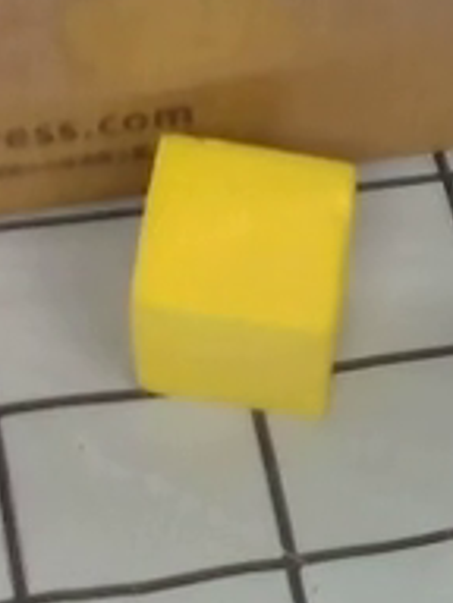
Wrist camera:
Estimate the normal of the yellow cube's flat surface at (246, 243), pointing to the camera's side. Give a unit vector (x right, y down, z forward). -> (-0.02, -0.48, -0.88)
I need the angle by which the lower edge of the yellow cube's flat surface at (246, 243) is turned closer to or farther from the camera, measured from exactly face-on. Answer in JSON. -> {"direction": "closer", "degrees": 30}
